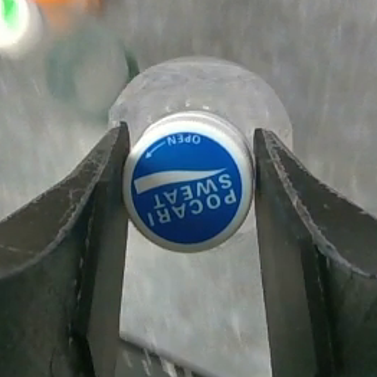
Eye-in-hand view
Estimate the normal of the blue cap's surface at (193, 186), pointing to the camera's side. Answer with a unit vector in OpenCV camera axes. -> [-0.03, 0.21, -0.98]
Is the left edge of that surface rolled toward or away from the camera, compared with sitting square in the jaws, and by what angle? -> Away by 1°.
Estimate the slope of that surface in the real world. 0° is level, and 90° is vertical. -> 16°.
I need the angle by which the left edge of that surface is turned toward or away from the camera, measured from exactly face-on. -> Away by 1°.
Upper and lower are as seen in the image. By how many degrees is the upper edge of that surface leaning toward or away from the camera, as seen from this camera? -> Toward by 12°.
